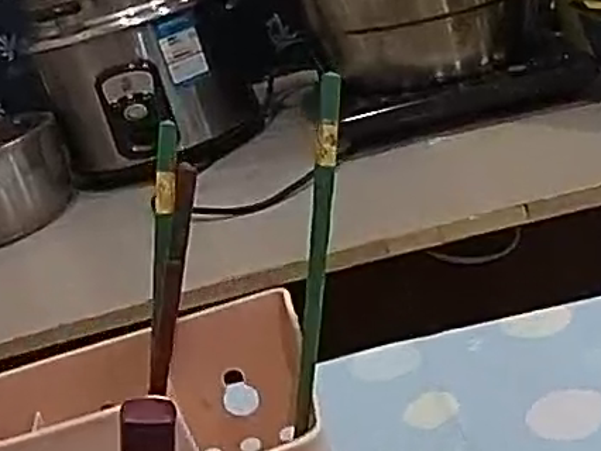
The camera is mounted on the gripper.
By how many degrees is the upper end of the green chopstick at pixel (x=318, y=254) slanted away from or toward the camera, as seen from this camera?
Toward by 5 deg.

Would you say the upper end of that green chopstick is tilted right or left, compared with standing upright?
Right.

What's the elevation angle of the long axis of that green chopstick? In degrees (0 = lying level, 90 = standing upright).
62 deg.

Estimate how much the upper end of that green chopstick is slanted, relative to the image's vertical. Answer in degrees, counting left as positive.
-5

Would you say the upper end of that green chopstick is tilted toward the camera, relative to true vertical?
No.

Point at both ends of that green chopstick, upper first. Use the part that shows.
(x=331, y=72) and (x=300, y=436)

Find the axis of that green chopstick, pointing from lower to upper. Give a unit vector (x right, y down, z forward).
x=0.09, y=-0.99, z=-0.06

